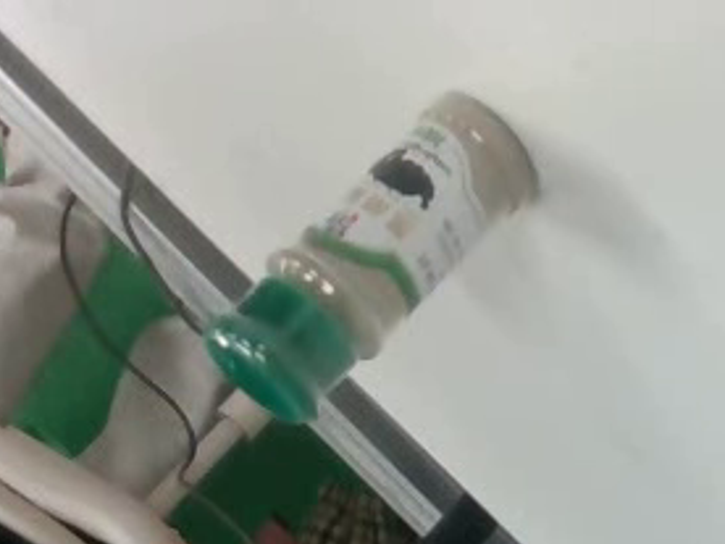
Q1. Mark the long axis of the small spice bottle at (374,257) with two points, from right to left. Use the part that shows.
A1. (506,124) and (240,390)

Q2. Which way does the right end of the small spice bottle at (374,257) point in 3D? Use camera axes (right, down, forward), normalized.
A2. (0.65, -0.65, 0.39)

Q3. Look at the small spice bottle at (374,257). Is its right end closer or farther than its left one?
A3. Farther.

